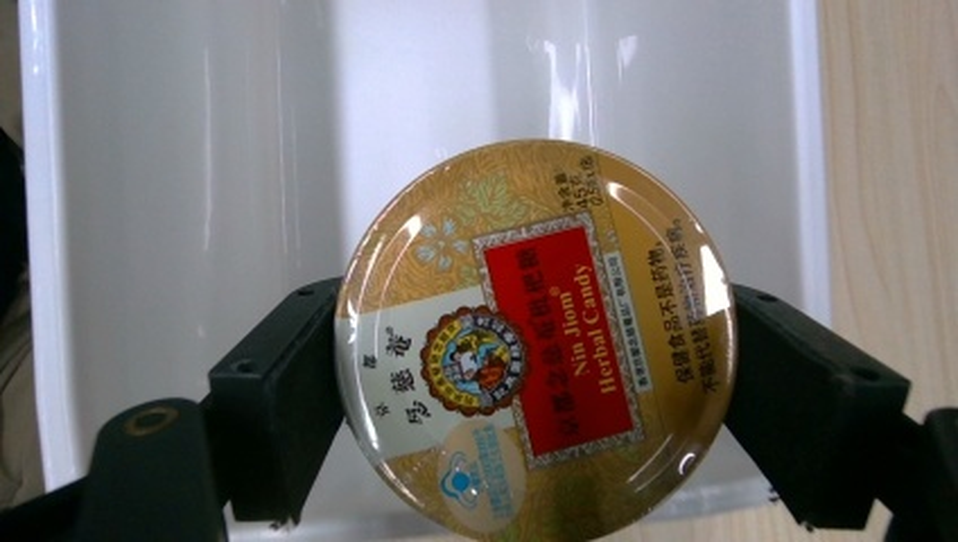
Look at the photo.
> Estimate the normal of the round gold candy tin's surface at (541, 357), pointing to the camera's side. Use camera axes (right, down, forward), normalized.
x=0.04, y=-0.04, z=-1.00
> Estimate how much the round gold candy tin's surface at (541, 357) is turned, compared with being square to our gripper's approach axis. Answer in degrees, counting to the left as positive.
-2
